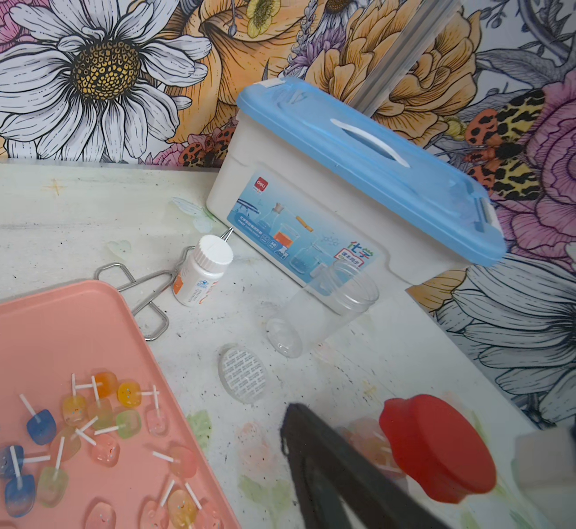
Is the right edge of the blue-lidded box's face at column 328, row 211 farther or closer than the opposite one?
Closer

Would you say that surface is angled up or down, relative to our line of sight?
Down

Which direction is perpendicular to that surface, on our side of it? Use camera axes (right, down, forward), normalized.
(-0.36, 0.52, -0.77)

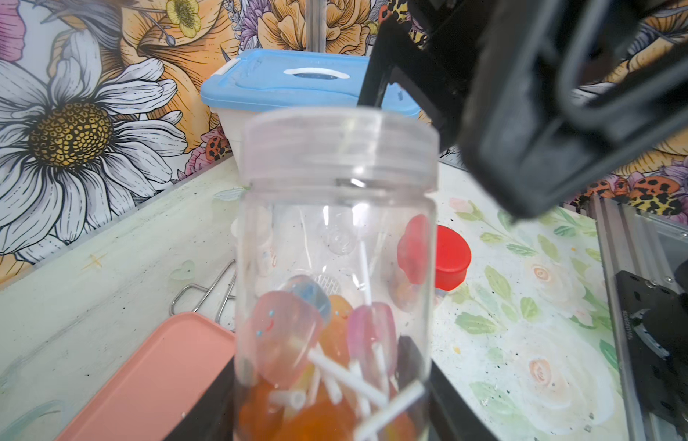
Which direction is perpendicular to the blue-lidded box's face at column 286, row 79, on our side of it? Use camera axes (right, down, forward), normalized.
(0.07, -0.68, -0.73)

